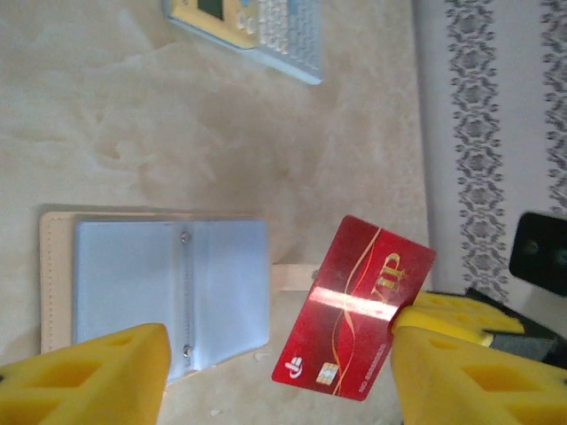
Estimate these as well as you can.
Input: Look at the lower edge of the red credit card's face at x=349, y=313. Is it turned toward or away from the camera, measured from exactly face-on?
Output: away from the camera
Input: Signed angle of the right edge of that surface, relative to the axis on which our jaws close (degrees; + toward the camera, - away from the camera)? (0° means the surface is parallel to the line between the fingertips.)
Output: -13
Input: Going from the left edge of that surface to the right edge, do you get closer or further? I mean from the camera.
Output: further
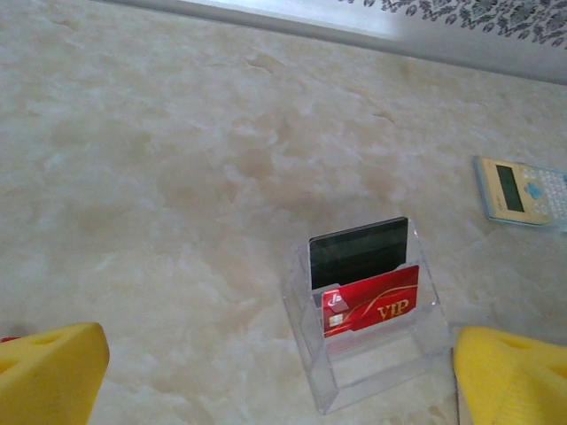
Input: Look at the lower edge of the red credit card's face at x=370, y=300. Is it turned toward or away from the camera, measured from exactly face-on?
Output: away from the camera
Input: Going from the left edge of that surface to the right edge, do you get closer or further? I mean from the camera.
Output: further
